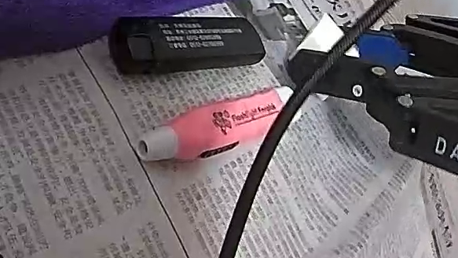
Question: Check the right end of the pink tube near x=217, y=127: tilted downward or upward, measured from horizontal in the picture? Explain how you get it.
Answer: Ends: right x=294, y=97; left x=138, y=154
Result: upward

